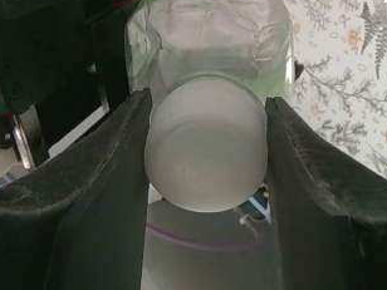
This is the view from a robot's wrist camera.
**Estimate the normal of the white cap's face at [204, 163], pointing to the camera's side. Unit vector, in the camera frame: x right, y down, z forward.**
(-0.07, 0.47, -0.88)

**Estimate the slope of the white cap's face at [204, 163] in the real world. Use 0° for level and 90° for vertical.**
55 deg

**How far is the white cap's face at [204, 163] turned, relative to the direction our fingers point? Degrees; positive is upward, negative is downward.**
34

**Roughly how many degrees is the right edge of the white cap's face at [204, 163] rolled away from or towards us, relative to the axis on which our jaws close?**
Towards by 2 deg

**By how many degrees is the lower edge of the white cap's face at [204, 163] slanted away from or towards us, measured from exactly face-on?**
Away by 30 deg

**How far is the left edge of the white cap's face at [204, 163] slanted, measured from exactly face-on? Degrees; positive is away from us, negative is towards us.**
4

